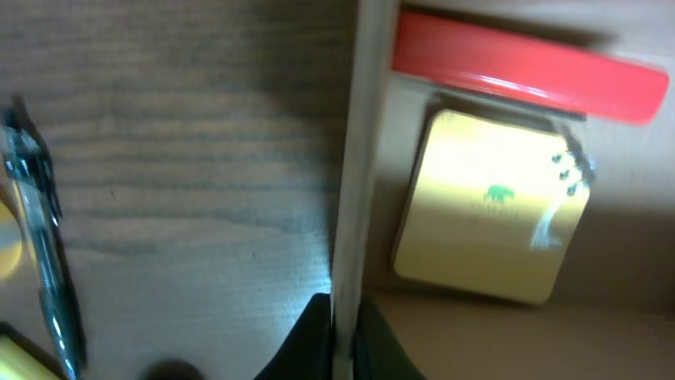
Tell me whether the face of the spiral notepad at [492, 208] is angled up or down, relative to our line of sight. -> Down
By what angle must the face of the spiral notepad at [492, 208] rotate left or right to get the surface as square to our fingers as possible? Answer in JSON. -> {"turn": "left", "degrees": 1}
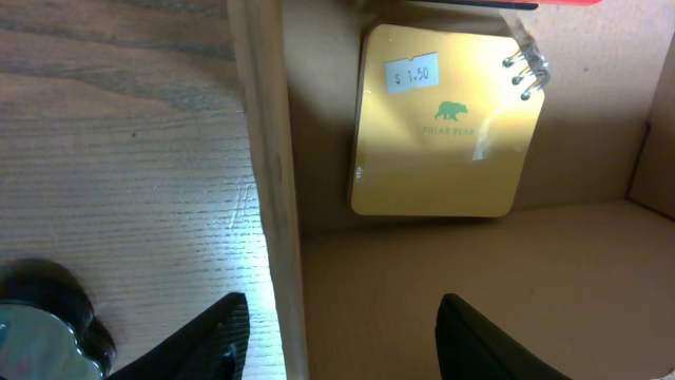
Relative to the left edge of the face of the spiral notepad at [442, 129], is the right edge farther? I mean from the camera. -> Yes
